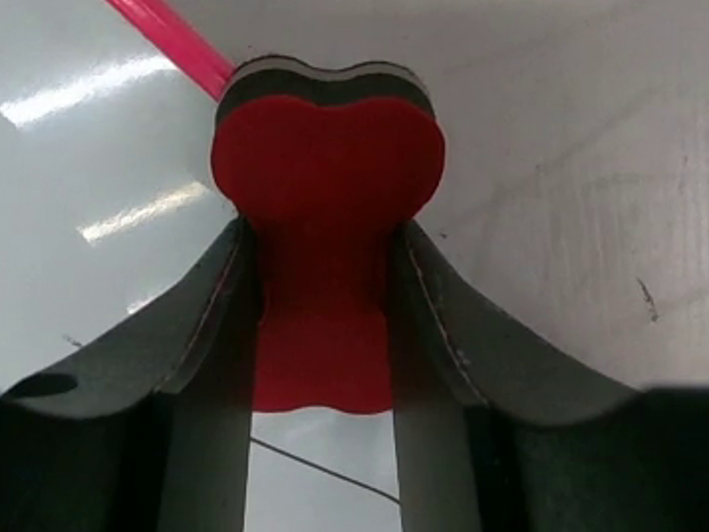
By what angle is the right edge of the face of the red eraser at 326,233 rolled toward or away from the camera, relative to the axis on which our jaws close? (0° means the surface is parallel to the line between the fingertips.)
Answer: Away by 2 deg.
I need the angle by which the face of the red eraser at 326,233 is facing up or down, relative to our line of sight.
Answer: Down by 32 deg.
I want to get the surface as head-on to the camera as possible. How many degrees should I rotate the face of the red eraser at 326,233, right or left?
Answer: Turn it left by 2 deg.
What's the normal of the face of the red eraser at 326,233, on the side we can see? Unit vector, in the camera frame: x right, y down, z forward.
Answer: [0.06, 0.57, -0.82]
